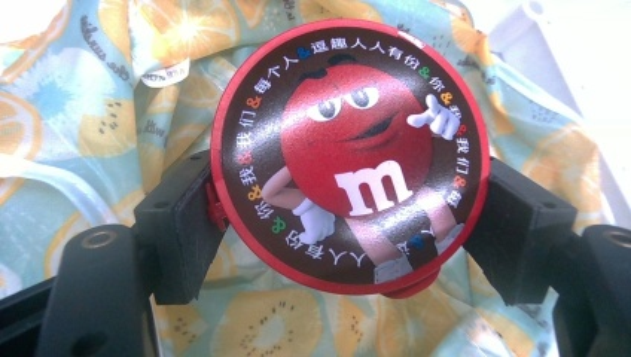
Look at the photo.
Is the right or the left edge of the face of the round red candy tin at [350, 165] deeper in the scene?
right
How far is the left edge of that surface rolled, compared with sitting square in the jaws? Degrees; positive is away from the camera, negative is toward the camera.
-6
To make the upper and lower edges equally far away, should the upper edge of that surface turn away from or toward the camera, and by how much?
turn it toward the camera by 11 degrees
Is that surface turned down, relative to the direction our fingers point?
no
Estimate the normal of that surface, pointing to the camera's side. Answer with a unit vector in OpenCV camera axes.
[0.10, -0.15, -0.98]
